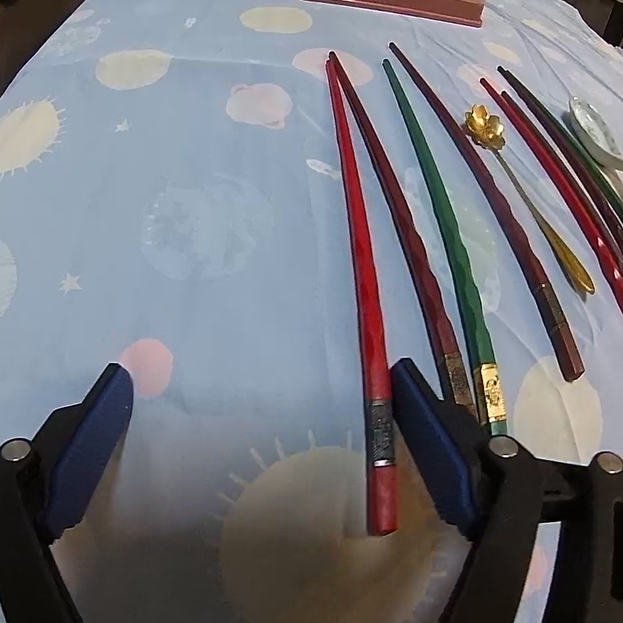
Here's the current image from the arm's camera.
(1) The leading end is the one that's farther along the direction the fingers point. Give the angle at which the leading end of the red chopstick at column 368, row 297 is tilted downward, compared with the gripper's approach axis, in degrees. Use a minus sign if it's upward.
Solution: -38
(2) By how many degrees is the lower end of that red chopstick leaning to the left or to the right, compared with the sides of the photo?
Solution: To the right by 7°
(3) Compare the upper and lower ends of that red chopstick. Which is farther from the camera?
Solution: The upper end
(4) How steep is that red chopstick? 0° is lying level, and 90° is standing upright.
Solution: 1°
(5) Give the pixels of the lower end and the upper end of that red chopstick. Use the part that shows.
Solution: column 382, row 534 and column 327, row 60
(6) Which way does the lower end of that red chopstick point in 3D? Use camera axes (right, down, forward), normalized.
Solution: x=0.03, y=0.88, z=-0.47
